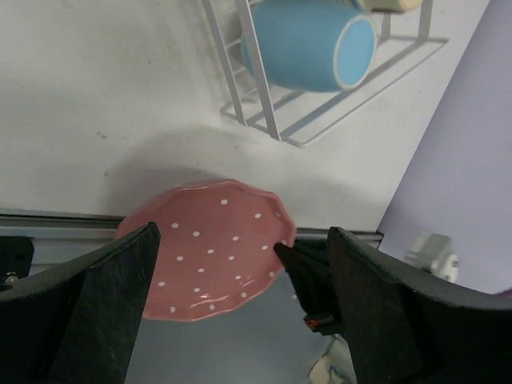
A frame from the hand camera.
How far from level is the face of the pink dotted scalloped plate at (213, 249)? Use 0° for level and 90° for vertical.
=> 18°
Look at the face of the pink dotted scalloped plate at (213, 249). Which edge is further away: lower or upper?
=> The lower edge
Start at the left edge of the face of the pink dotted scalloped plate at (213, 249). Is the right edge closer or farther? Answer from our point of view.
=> Farther
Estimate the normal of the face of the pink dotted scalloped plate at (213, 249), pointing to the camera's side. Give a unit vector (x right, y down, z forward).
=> (0.36, 0.54, -0.76)
